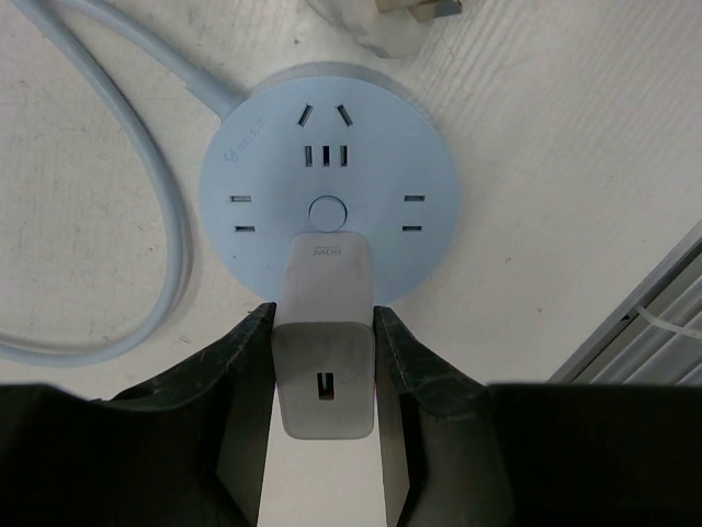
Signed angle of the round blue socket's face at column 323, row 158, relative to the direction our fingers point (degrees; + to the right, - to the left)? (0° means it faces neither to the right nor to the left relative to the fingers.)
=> 0
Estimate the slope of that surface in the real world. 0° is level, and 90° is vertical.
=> 1°
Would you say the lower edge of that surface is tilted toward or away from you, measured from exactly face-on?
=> away from me
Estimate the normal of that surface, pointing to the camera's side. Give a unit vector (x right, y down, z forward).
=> [0.01, 0.50, -0.86]
